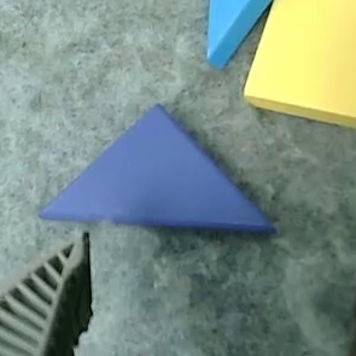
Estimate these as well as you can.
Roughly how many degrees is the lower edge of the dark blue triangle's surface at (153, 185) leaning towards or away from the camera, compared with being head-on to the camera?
11° towards the camera
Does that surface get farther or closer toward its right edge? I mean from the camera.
Closer
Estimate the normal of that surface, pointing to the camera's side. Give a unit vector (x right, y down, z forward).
x=-0.27, y=-0.19, z=-0.95
